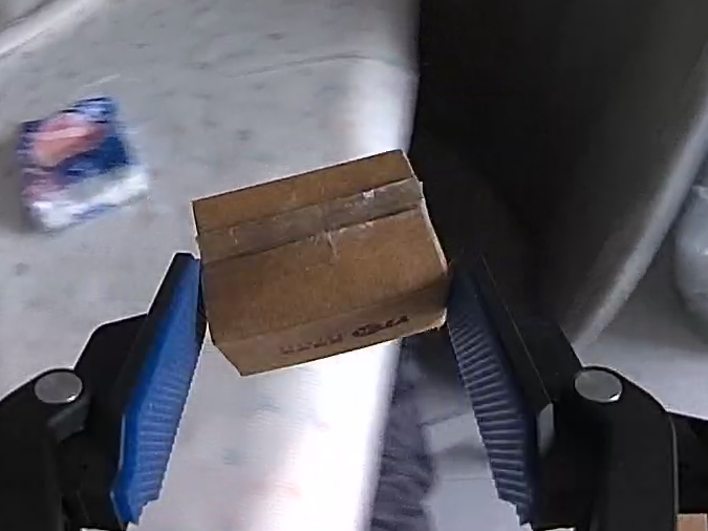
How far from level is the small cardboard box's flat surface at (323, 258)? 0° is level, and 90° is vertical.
16 deg.
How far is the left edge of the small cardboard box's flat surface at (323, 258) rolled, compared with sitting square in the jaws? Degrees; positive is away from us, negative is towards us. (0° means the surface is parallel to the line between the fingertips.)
3
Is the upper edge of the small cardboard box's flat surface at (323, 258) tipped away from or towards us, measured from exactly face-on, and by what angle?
Away by 21 deg.
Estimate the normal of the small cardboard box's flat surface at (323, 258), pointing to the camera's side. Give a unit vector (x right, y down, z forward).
[-0.01, -0.35, -0.94]
